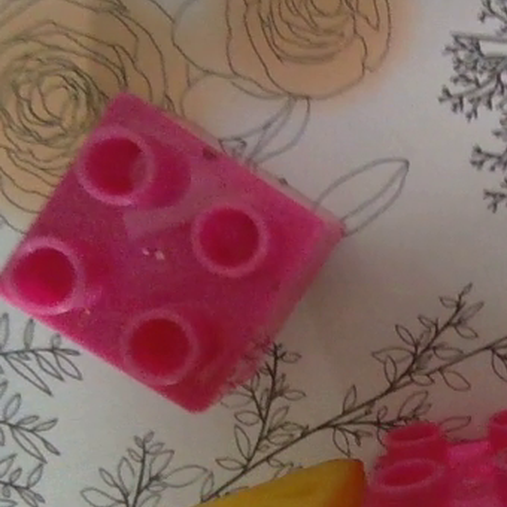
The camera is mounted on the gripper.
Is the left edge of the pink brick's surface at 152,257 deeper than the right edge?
Yes.
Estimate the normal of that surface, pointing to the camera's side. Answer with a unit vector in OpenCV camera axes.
x=-0.32, y=0.04, z=-0.95
